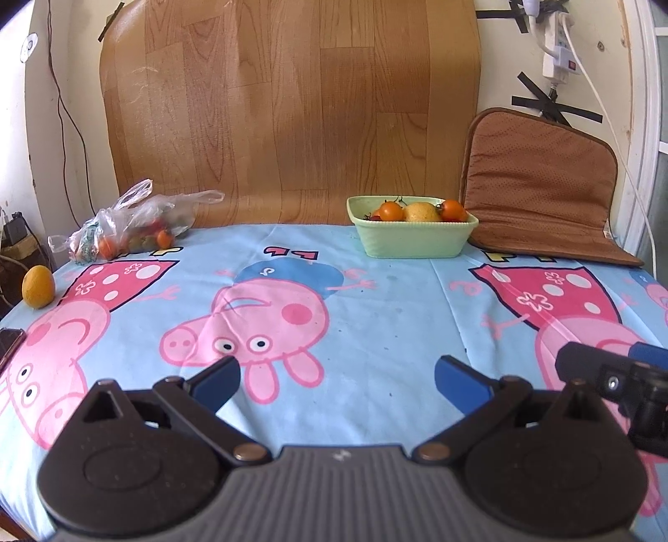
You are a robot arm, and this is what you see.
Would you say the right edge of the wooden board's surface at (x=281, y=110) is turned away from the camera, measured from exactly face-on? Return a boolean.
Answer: false
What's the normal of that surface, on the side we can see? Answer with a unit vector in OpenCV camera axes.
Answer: [-0.13, 0.53, -0.84]
